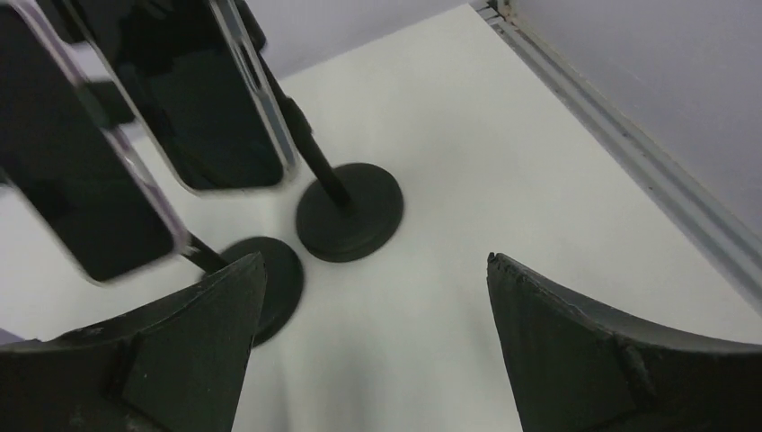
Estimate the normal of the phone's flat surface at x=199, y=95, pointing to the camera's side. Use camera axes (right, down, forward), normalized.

x=-0.31, y=0.53, z=-0.79

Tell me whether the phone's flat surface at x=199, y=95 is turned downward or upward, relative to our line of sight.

downward

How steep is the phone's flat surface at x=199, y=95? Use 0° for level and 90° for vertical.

66°

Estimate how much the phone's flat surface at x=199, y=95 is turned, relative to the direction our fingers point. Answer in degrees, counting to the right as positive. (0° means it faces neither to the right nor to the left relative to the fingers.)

-19

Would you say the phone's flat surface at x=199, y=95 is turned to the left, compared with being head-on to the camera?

yes

